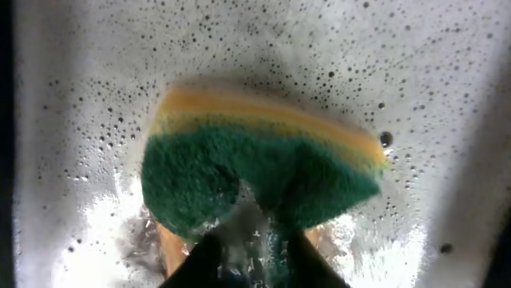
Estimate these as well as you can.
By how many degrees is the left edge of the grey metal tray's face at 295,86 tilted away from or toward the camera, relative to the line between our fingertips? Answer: 3° away
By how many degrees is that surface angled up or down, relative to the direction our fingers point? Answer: 15° up
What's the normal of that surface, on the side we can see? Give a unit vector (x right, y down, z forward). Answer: (-0.05, 0.20, -0.98)
